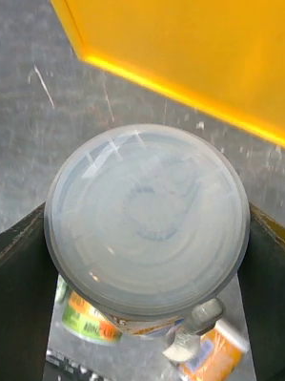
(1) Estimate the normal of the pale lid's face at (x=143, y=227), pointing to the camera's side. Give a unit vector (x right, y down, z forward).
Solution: (-0.01, -0.38, -0.93)
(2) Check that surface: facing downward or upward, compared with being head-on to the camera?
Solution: up
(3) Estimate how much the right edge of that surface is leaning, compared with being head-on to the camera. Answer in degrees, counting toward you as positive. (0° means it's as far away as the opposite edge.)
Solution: 1
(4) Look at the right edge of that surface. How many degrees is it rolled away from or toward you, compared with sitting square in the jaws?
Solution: 0°
